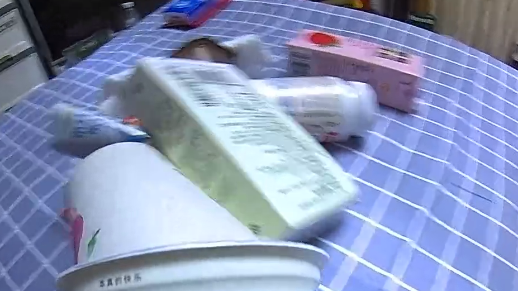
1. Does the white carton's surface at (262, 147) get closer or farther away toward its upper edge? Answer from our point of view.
farther away
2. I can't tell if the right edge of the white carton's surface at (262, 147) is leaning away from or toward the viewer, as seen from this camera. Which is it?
away
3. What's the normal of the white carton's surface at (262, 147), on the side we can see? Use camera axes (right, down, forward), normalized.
x=0.50, y=-0.67, z=-0.55
